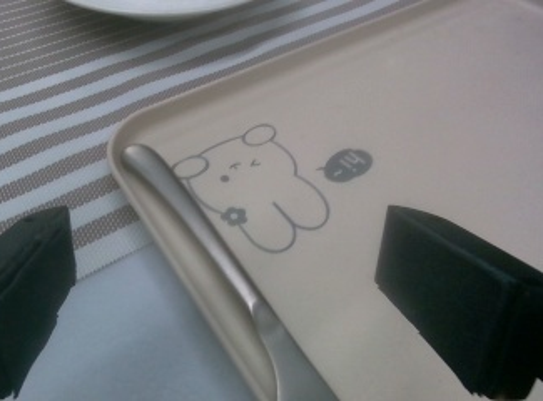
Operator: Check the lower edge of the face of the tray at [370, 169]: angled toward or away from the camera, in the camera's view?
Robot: toward the camera
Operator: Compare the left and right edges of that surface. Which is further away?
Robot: the right edge
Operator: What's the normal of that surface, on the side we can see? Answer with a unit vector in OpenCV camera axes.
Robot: [0.20, -0.56, -0.80]
